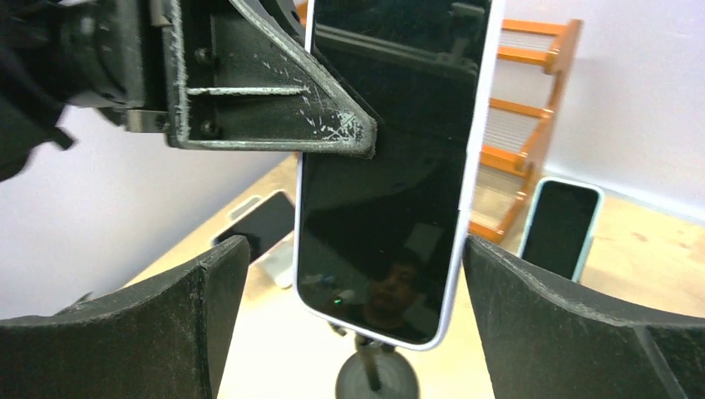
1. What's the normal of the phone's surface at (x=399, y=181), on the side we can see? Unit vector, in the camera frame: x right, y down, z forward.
x=-0.41, y=0.15, z=-0.90
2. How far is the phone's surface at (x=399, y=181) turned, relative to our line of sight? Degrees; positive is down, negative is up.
6
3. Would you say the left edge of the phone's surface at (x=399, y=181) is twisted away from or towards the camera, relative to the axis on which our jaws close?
Away from the camera.
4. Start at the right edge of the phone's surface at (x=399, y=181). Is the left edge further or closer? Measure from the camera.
Further.
